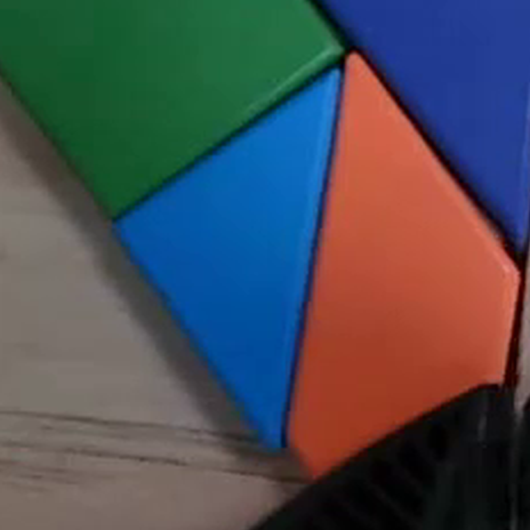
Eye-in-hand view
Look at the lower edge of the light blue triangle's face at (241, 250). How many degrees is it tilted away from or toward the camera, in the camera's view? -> 6° toward.
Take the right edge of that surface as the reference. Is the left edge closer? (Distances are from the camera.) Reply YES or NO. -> NO
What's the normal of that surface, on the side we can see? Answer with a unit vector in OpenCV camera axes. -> [-0.21, -0.09, -0.97]
